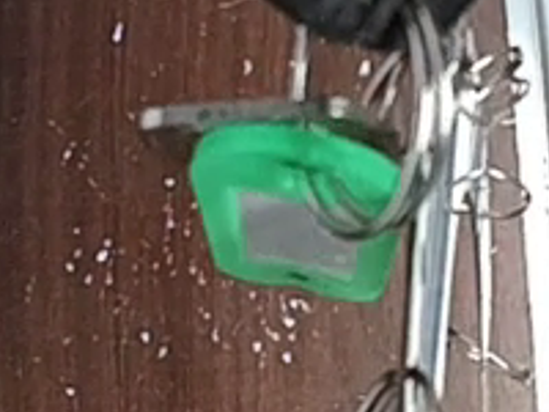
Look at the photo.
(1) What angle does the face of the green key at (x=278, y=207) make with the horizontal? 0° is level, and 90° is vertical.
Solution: 49 degrees
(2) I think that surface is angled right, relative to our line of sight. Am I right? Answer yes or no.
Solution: no
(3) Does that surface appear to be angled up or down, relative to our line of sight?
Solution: down
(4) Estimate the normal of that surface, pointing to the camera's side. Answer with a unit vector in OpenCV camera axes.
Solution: x=-0.46, y=0.51, z=-0.73
